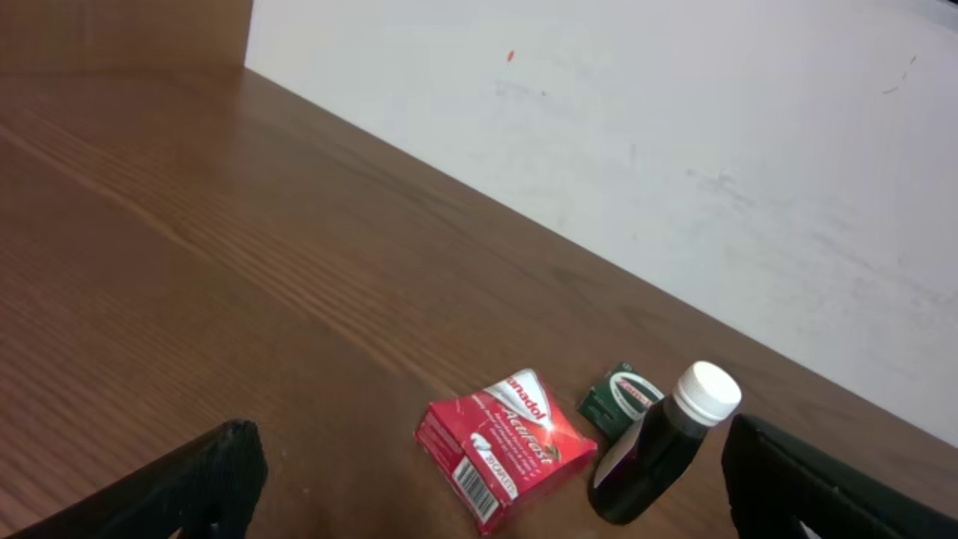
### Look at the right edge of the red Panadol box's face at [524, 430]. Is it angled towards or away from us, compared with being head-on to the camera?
away

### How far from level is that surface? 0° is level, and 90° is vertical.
2°

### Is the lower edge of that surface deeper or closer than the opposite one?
closer

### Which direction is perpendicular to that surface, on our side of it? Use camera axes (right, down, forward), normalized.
[0.39, -0.77, -0.50]

